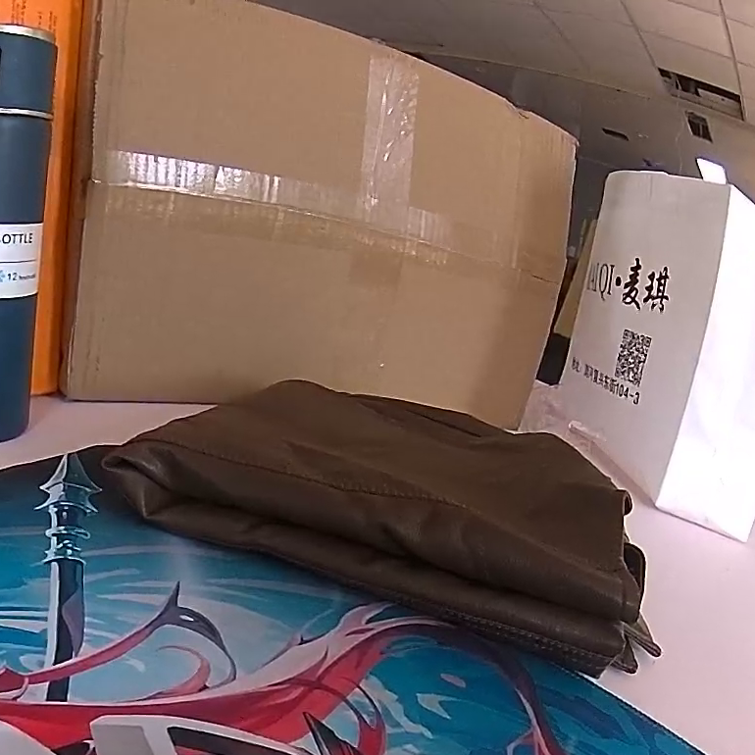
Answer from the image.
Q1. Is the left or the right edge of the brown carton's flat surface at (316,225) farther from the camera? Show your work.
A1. Normal (right, down, forward): [0.58, 0.28, -0.76]
Result: right

